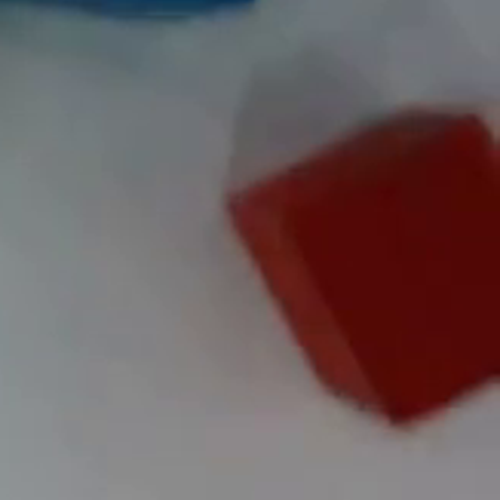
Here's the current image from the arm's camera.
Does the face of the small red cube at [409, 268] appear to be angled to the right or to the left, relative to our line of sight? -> right
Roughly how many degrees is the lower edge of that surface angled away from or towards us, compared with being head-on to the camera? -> 7 degrees away
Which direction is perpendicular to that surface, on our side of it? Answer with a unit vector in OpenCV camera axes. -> [0.23, 0.10, -0.97]
